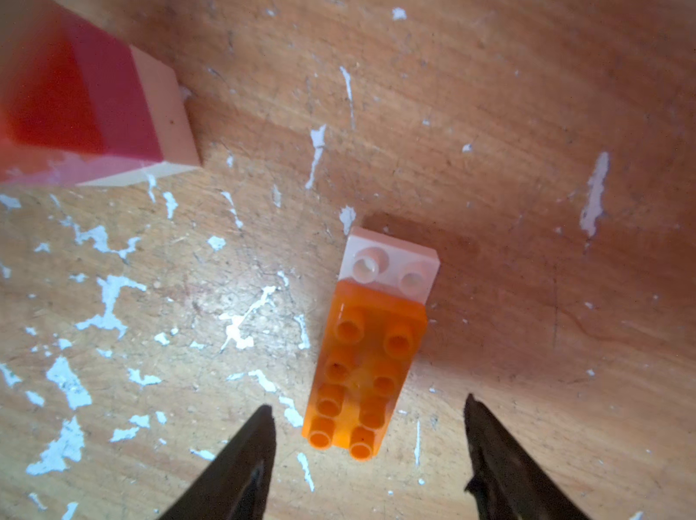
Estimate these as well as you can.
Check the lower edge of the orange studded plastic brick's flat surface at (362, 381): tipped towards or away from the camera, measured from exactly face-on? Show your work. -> Normal (right, down, forward): (-0.14, 0.27, -0.95)
Result: away
